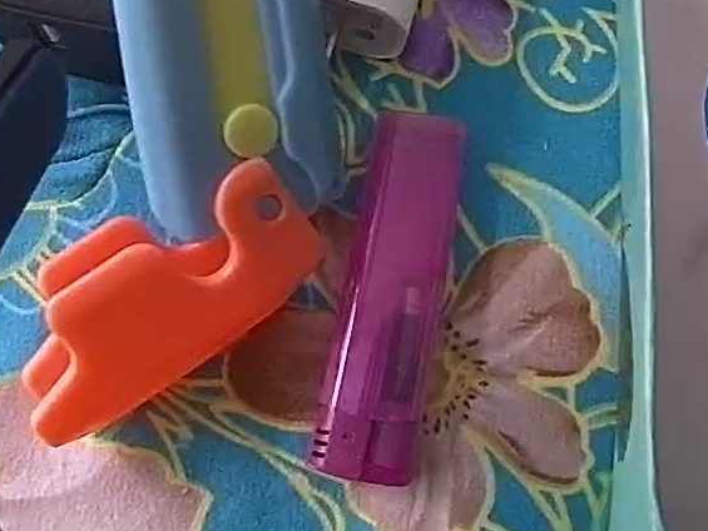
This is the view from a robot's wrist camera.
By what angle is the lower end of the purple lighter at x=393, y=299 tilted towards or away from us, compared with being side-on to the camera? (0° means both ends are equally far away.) 6° towards us.
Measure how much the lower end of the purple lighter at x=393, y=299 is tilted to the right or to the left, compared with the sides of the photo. 11° to the left.
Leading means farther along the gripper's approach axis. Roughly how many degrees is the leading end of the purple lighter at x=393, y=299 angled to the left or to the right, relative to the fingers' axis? 13° to the right.
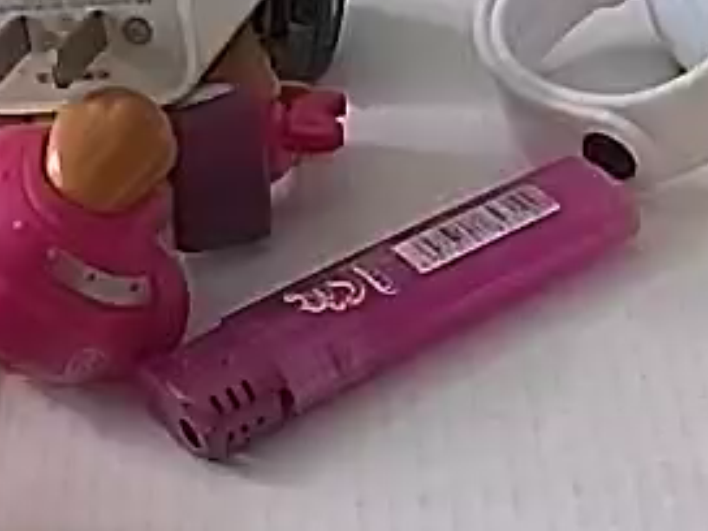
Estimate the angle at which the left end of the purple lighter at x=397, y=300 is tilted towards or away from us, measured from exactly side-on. 26° towards us.
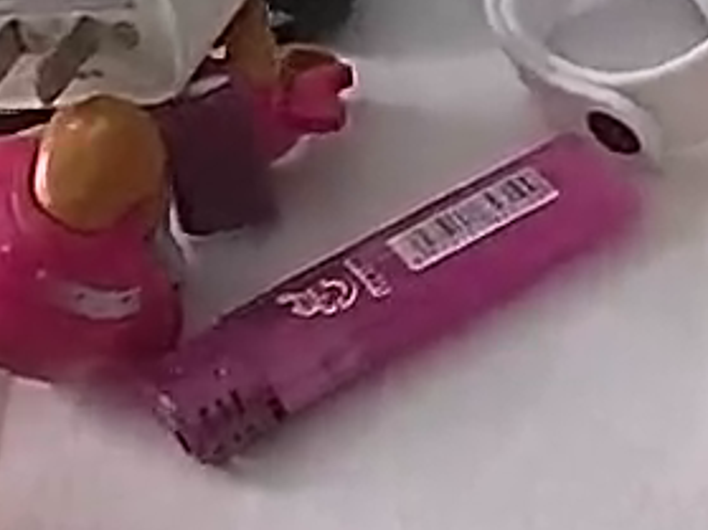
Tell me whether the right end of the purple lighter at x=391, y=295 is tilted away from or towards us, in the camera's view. Away from us.
